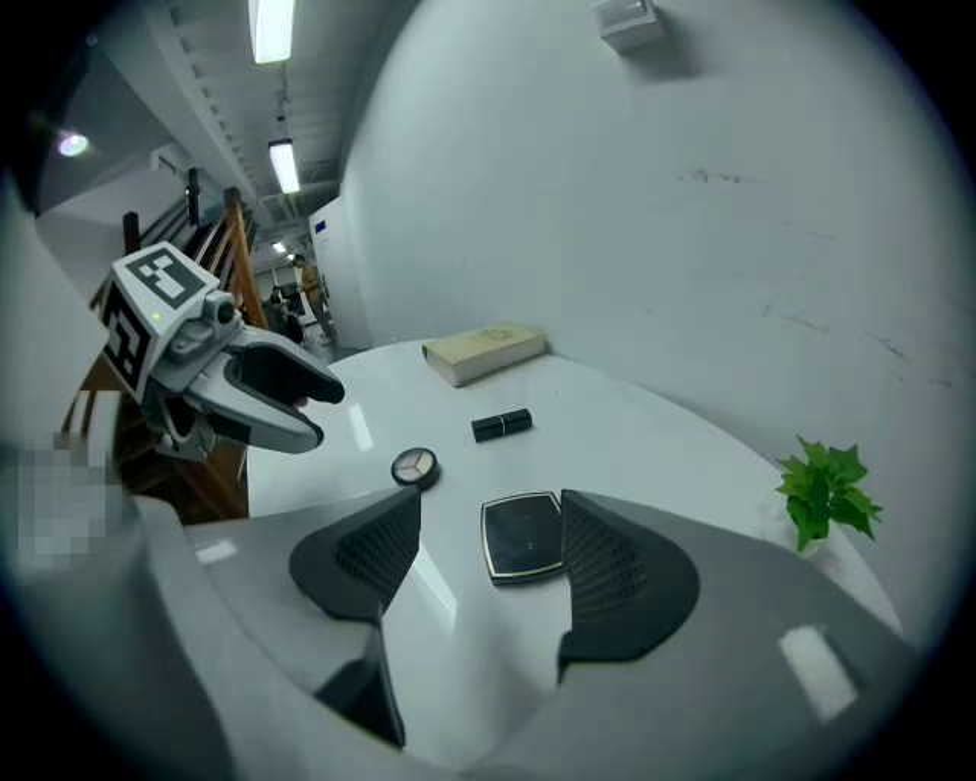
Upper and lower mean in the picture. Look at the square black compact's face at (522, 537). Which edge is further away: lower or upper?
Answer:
upper
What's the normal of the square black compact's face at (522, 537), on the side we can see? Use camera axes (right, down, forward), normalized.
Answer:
(-0.10, -0.85, -0.51)
